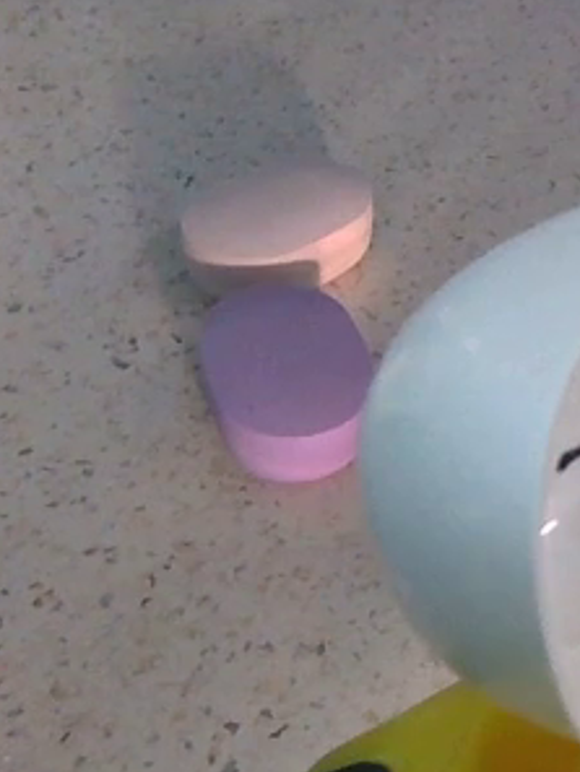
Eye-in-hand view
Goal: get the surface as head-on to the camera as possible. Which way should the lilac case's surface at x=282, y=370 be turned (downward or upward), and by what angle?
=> Turn it down by 41 degrees.
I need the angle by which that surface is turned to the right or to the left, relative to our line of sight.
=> Left by 3 degrees.
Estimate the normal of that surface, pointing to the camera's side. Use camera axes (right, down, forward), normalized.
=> x=-0.04, y=-0.65, z=-0.76
